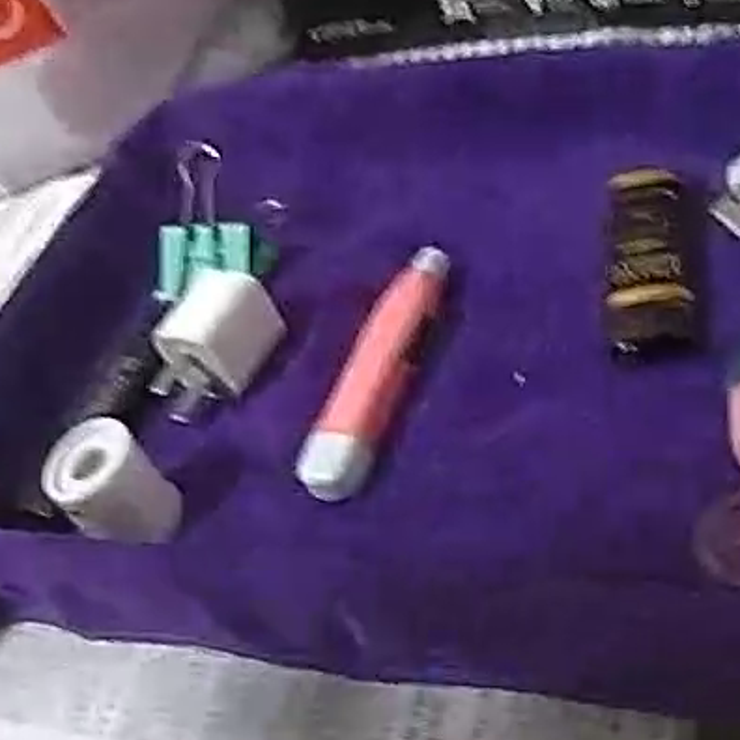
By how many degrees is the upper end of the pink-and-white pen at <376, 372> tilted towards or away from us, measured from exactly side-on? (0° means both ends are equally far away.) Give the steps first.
Ends: upper <437, 247>; lower <319, 499>
Axis, lower to upper (right, down, forward): x=0.35, y=-0.75, z=0.56
Result: Away by 35°.
